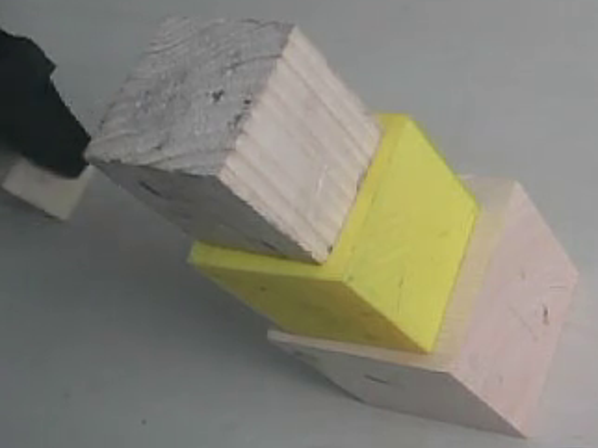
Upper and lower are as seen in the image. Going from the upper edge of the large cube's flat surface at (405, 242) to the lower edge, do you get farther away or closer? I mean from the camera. Farther away.
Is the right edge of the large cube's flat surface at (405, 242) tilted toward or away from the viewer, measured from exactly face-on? Away from the viewer.
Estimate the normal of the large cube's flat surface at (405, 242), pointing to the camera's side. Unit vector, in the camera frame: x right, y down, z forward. x=0.76, y=0.11, z=-0.64
